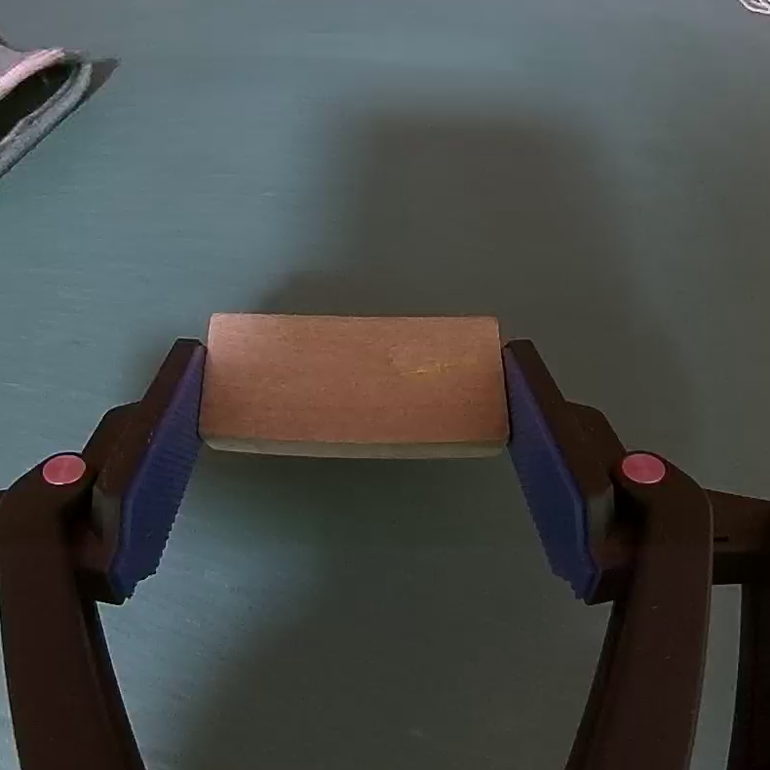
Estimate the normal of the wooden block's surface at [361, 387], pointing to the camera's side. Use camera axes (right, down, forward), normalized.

(0.07, -0.25, -0.97)

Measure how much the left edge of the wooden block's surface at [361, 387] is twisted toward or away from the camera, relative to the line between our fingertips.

Toward by 1 degree.

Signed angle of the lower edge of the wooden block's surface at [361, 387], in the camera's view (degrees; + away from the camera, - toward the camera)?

-14

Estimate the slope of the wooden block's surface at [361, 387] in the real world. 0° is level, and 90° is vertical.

10 degrees.

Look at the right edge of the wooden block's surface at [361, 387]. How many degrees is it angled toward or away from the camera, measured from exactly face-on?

Away by 2 degrees.

